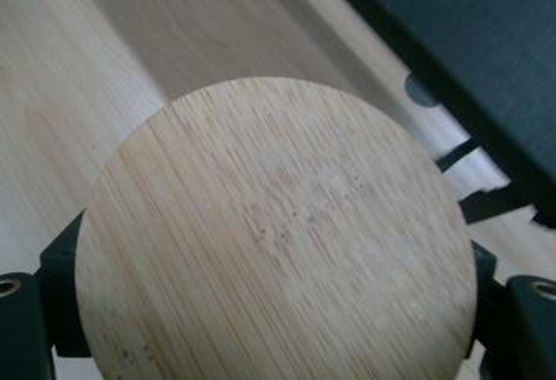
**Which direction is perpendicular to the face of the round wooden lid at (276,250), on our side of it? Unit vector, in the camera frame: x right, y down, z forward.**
(0.16, -0.17, -0.97)

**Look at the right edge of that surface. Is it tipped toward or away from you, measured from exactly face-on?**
away

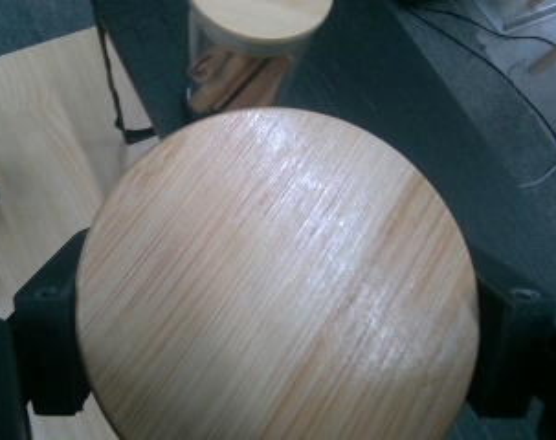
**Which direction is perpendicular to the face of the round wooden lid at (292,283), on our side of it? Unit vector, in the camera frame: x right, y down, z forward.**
(0.18, -0.28, -0.94)

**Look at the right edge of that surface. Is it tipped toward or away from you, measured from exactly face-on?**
away

